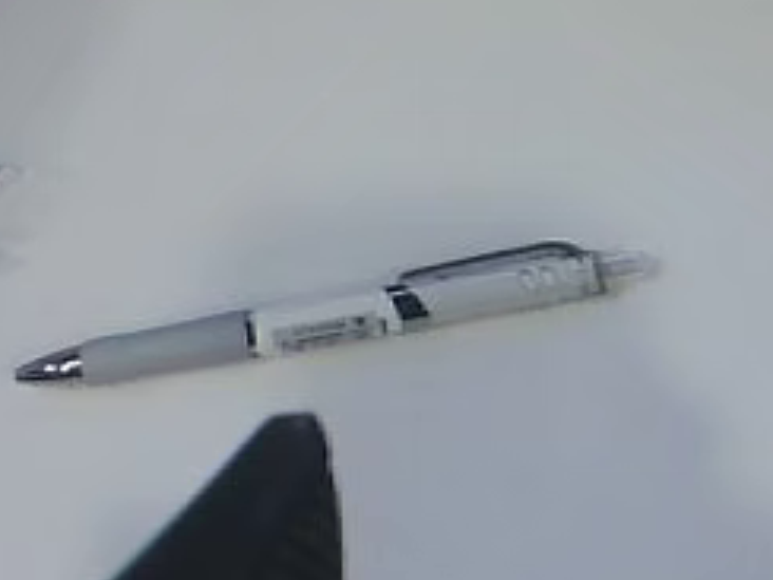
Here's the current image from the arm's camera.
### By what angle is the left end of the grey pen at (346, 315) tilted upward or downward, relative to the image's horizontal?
11° downward

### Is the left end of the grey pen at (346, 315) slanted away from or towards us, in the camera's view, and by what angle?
5° away from us

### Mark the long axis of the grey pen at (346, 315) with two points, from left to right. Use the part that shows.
(17, 380) and (649, 255)

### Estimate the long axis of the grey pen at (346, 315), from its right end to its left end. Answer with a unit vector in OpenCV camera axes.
[-0.98, 0.19, 0.06]

